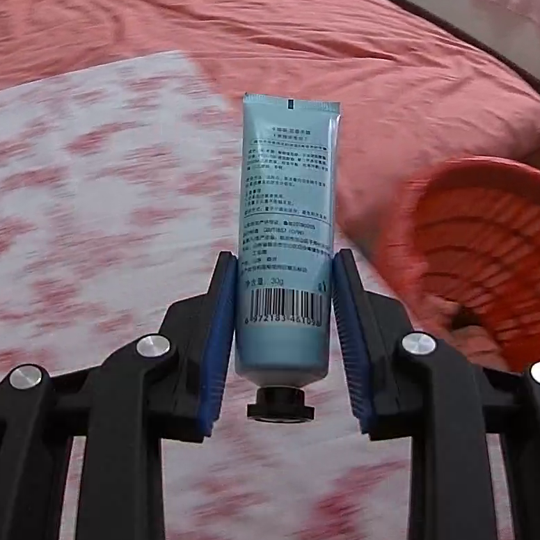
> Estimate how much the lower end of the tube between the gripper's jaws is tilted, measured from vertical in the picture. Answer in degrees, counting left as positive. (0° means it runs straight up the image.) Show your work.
Ends: lower 273,422; upper 295,96
Result: 4
